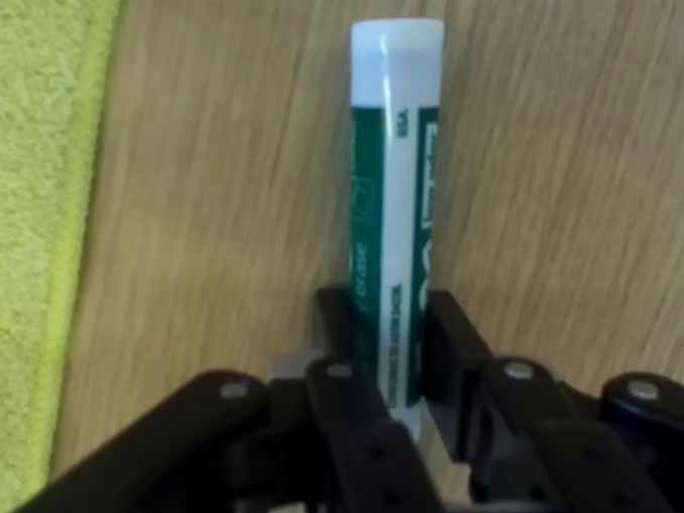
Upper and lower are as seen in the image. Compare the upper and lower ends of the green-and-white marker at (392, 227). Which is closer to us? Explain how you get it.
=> Ends: upper (398, 18); lower (387, 434)
Axis, lower to upper (right, down, forward): (0.01, -0.97, -0.24)
Result: Upper
